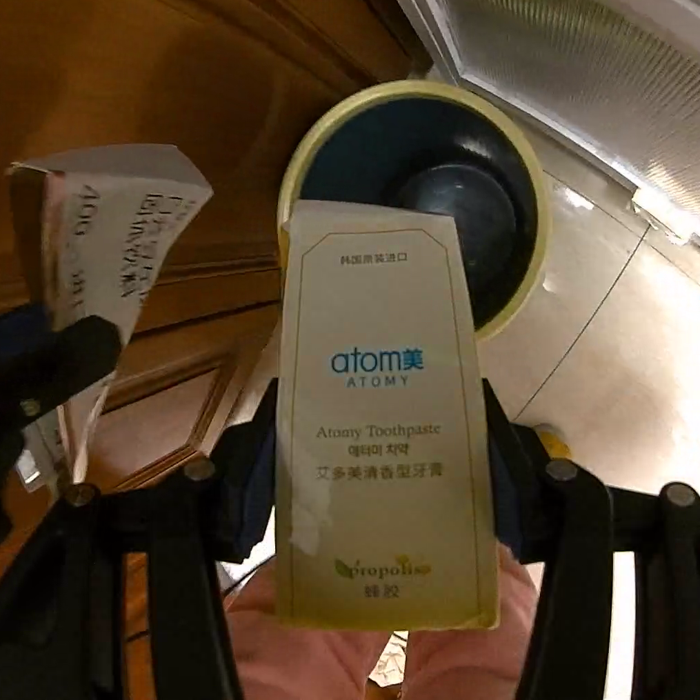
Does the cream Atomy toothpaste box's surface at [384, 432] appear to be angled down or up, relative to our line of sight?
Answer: up
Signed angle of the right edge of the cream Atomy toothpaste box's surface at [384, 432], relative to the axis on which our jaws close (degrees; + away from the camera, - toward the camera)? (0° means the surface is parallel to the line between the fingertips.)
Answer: -5
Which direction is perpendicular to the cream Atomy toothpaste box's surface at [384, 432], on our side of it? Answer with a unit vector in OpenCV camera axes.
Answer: (-0.14, -0.38, -0.91)
